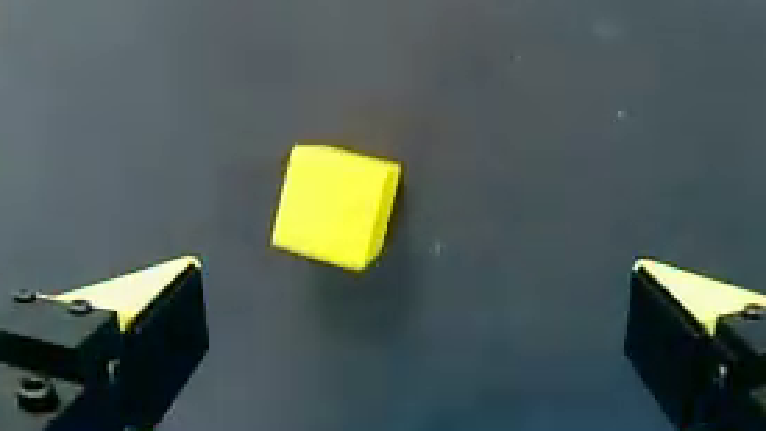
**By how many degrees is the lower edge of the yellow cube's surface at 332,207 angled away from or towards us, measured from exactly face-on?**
5° away from us

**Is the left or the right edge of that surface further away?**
The left edge

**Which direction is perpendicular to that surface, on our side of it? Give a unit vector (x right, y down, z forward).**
[-0.15, 0.09, -0.98]

